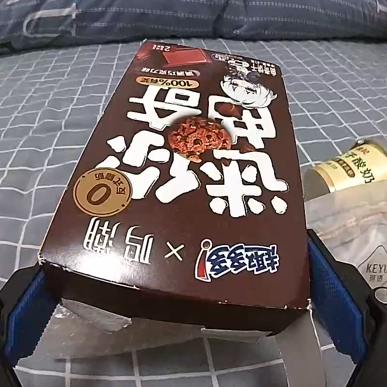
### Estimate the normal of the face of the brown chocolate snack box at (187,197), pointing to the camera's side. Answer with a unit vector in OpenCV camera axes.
x=0.15, y=-0.56, z=-0.81

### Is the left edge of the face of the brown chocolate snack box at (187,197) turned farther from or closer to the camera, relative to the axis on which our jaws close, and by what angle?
Closer to the camera by 6°

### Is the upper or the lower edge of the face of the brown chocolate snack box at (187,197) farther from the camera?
The upper edge

